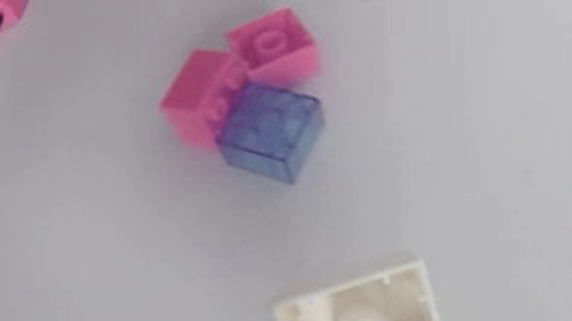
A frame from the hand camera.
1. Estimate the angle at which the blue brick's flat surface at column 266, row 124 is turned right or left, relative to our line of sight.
Left by 11°.
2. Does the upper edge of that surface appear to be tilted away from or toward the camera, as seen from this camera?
Away.
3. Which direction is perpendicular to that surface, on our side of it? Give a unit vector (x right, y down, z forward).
[-0.13, -0.46, -0.88]
